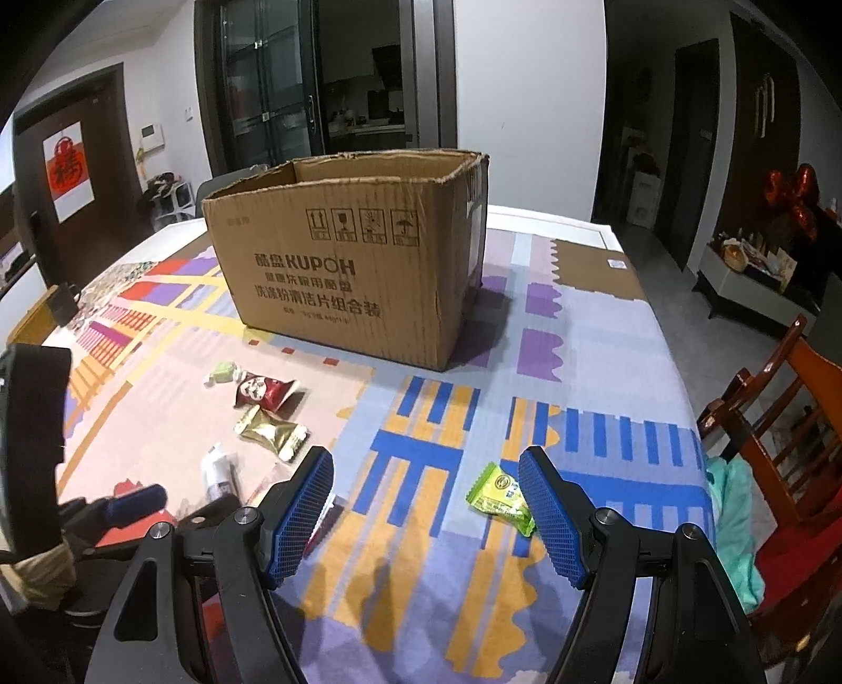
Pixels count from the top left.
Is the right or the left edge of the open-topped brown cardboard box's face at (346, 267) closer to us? Right.
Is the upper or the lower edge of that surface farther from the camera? Lower.
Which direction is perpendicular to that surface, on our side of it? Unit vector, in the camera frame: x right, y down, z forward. x=-0.35, y=0.64, z=-0.69
